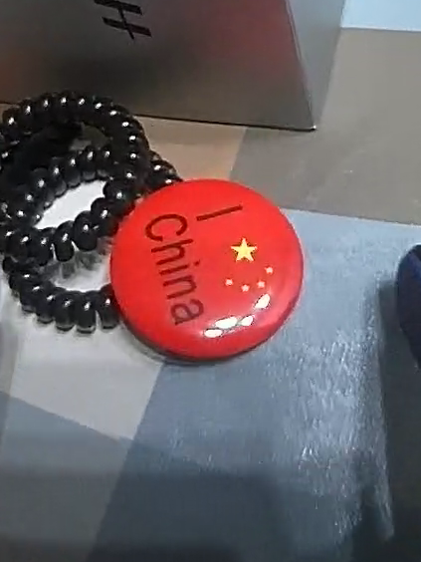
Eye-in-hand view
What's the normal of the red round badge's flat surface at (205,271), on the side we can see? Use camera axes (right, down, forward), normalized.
(0.01, -0.33, -0.94)
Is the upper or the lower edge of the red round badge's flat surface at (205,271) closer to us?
The lower edge.
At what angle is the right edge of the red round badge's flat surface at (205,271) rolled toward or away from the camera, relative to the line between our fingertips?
0°.
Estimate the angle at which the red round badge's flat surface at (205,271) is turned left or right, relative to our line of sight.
0°.
